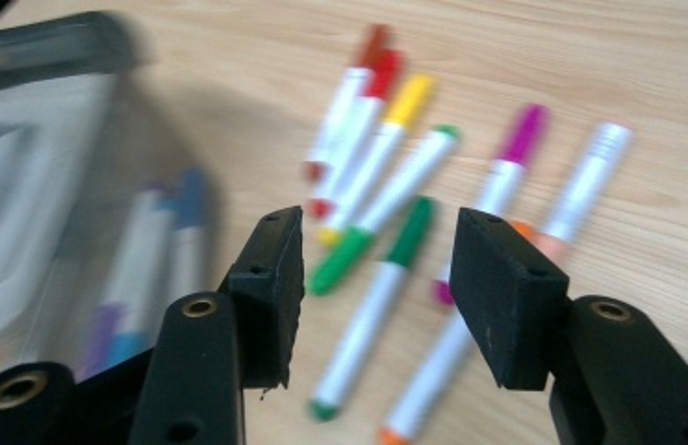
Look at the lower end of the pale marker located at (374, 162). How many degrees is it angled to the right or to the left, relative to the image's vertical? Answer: 31 degrees left.
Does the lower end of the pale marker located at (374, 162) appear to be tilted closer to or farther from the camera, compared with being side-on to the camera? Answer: Closer.
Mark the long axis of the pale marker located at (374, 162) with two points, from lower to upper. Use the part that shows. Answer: (324, 244) and (427, 74)
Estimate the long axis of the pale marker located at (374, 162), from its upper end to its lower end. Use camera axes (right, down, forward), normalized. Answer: (-0.50, 0.83, -0.25)
